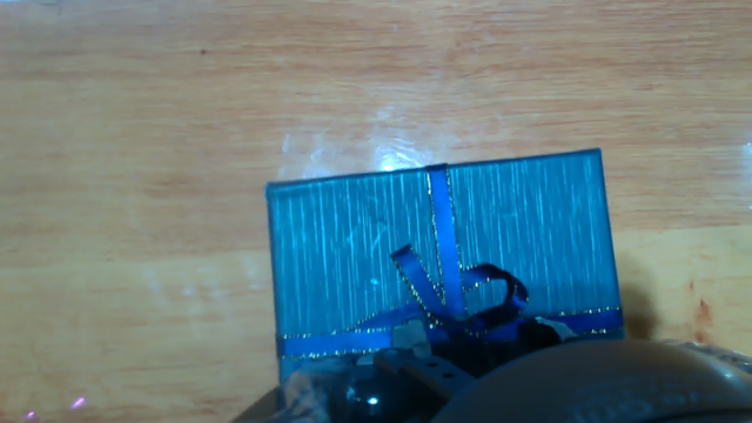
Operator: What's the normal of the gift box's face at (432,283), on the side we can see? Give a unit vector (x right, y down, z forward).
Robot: [-0.07, -0.10, -0.99]
